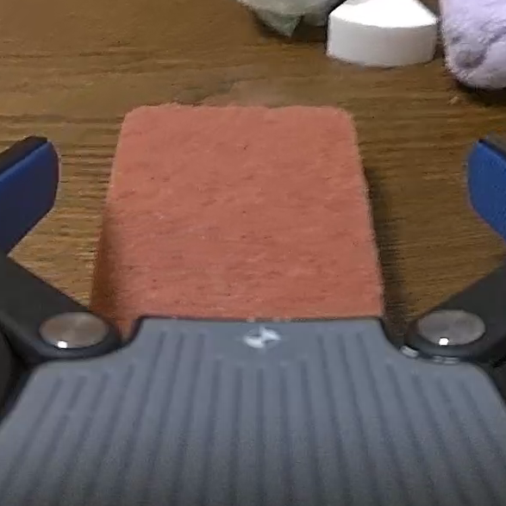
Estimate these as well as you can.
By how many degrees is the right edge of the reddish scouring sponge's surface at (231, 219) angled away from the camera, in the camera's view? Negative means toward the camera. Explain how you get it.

Normal (right, down, forward): [-0.02, -0.56, -0.83]
Result: -3

